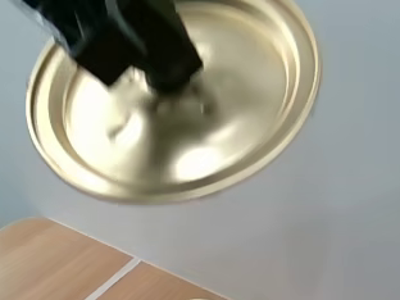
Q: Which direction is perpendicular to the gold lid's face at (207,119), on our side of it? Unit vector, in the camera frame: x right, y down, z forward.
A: x=-0.15, y=-0.63, z=-0.76
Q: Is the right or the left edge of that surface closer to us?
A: Right.
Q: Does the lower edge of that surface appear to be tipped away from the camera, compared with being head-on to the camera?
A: No.
